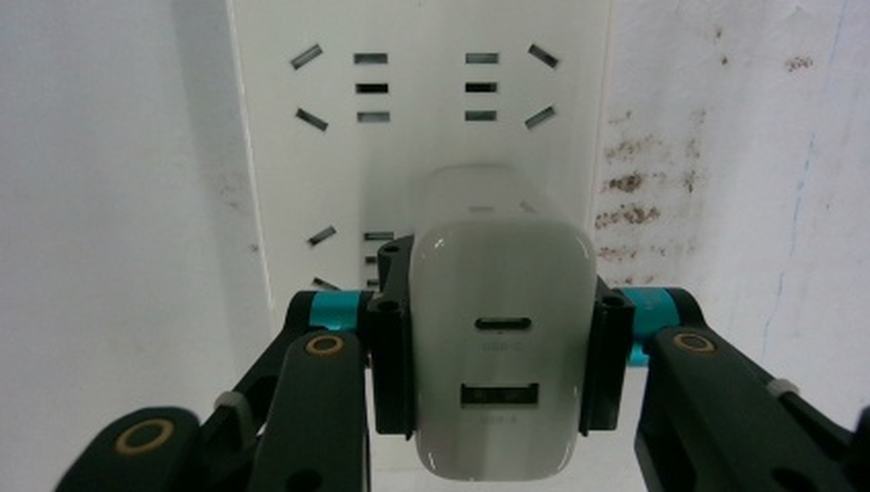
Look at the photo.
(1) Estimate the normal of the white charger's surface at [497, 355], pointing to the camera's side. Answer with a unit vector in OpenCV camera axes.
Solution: [0.04, 0.33, -0.94]
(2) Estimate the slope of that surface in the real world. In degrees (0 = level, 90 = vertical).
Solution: 1 degree
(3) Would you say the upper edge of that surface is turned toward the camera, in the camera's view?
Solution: yes
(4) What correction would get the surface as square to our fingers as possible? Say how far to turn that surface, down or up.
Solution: turn it 2 degrees up
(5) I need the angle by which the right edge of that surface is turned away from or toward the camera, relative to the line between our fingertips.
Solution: 2 degrees away
